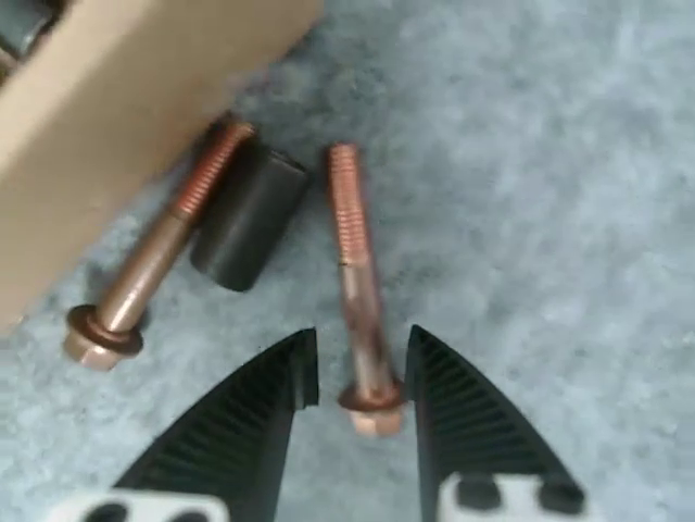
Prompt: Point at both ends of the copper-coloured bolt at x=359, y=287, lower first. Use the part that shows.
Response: x=380, y=435 and x=340, y=143

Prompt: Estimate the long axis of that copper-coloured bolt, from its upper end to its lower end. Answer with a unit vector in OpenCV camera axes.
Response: (0.14, 0.98, 0.13)

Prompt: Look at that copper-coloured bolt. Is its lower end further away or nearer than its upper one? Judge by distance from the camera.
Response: Further away

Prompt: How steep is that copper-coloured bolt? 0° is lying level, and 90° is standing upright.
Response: 3°

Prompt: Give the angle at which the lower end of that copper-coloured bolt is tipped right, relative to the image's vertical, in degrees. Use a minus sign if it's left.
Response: 8

